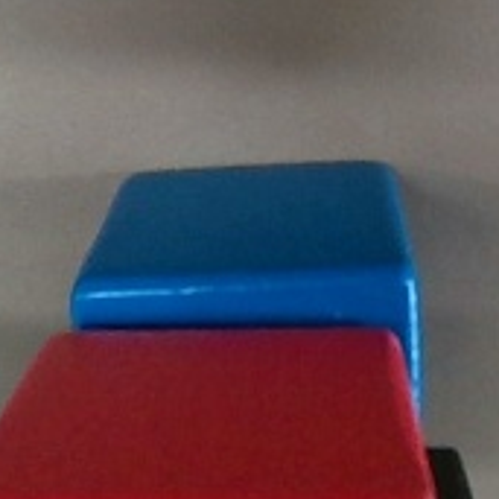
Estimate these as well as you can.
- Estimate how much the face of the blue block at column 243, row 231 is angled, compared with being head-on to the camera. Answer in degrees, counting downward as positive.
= -66
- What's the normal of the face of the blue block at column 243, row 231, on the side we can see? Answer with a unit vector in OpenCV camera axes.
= [-0.05, -0.91, -0.41]
